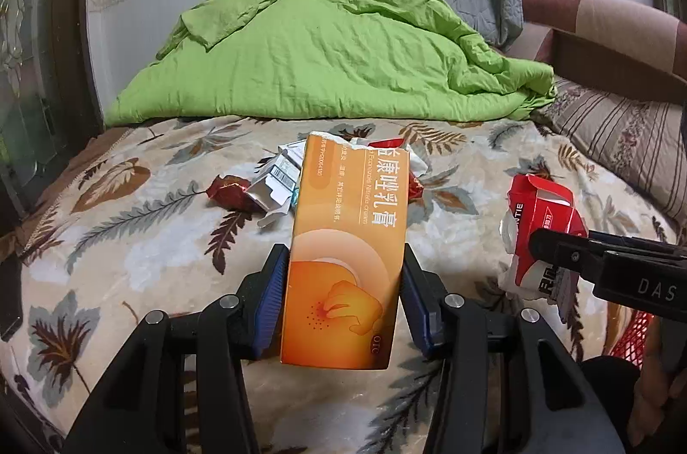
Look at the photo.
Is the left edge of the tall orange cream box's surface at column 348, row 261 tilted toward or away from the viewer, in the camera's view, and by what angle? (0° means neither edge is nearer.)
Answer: 3 degrees toward the viewer
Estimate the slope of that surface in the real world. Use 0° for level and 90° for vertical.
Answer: 40 degrees
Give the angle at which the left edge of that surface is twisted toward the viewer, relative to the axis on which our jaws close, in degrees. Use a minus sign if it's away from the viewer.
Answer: 1
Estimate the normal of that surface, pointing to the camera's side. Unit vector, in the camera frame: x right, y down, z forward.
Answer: [0.04, -0.10, -0.99]
